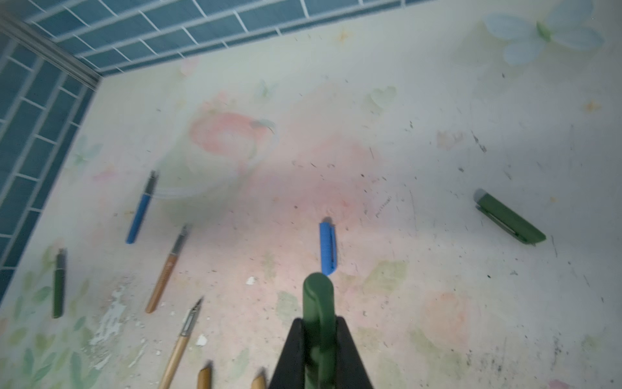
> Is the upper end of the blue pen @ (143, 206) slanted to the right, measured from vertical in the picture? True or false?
true
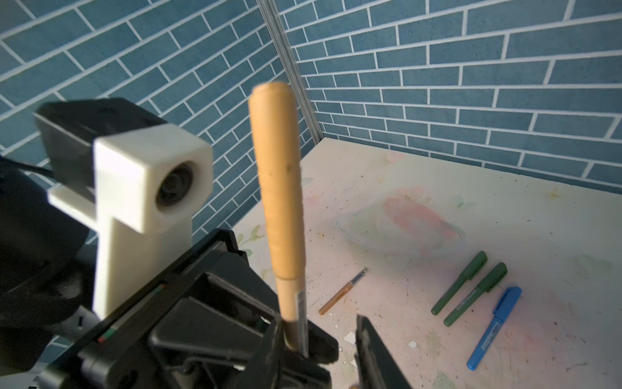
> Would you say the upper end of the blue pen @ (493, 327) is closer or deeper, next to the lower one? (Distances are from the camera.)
deeper
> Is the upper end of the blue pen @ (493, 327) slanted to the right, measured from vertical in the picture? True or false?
true
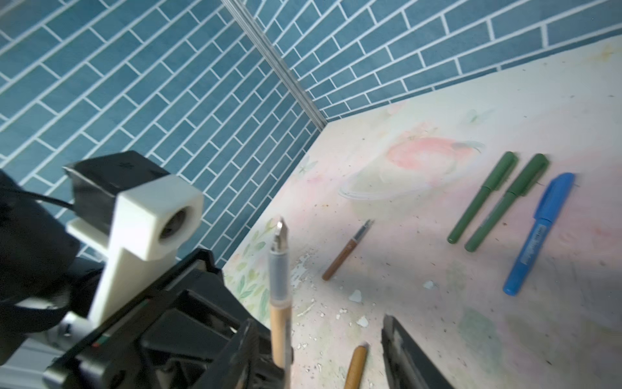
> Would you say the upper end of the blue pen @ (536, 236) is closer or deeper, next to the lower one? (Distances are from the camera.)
deeper
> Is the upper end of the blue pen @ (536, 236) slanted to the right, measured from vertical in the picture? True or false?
true
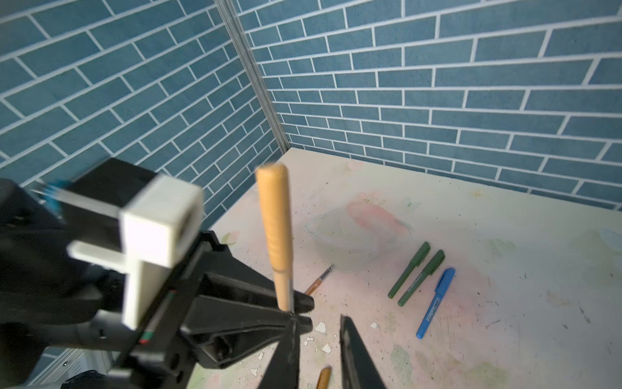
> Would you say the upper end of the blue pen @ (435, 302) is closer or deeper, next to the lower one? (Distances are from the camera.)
deeper
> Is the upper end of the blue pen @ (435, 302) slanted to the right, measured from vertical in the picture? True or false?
true
